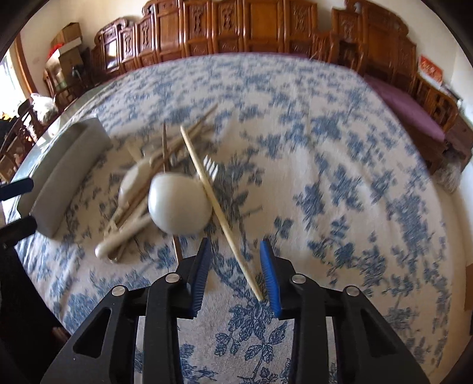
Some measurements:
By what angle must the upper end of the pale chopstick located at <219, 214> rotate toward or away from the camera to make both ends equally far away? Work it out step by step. Ends: upper <182, 125>; lower <261, 301>
Axis, lower to upper (right, down, forward): x=-0.42, y=-0.80, z=0.43
Result: Turn it 29 degrees toward the camera.
